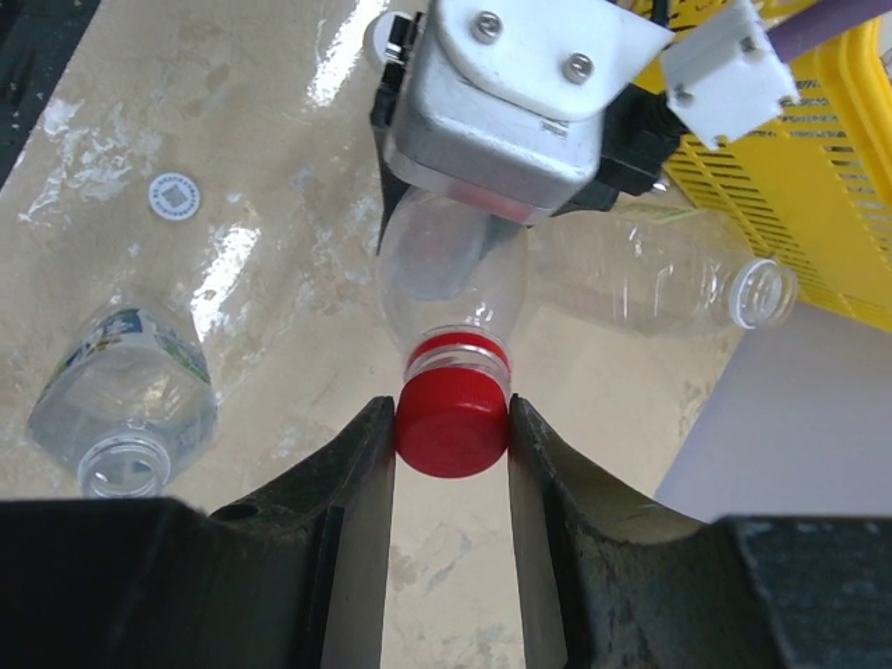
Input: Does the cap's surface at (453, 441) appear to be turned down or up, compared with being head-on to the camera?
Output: Down
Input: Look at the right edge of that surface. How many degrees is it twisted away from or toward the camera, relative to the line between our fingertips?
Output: Away by 4 degrees
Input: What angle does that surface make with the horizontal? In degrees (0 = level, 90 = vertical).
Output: 31 degrees
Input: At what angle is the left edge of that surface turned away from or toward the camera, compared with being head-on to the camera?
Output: Toward by 5 degrees
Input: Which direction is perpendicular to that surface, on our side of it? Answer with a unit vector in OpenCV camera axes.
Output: (0.04, 0.60, -0.80)
